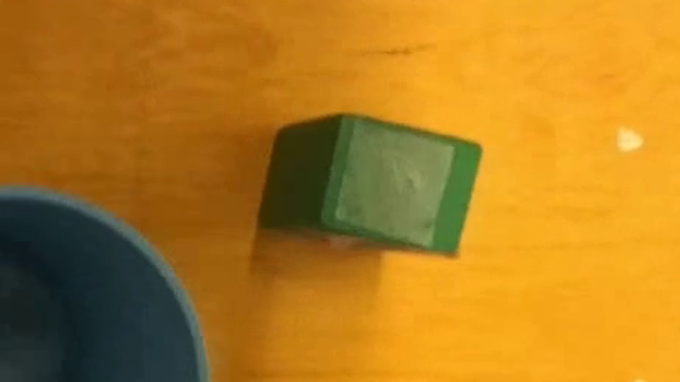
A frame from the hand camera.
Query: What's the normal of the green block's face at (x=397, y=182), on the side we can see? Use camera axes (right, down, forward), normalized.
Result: [0.37, 0.04, -0.93]
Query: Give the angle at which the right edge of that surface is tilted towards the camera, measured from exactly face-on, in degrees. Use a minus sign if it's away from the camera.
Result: -25
